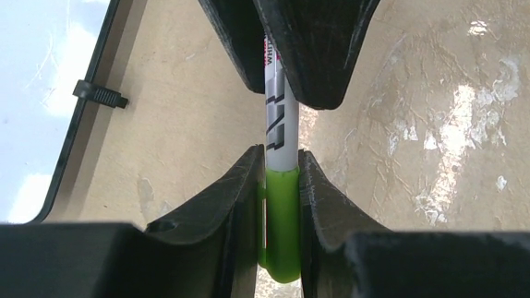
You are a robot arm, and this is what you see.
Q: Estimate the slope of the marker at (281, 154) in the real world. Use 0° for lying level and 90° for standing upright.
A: 20 degrees
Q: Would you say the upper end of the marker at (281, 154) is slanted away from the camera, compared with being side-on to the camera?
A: no
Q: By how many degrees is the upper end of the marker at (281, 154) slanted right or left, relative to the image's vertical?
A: left by 1 degree
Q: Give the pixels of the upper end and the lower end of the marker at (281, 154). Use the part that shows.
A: (278, 37) and (283, 282)
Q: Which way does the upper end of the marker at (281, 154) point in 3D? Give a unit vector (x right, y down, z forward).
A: x=-0.03, y=-0.94, z=-0.35
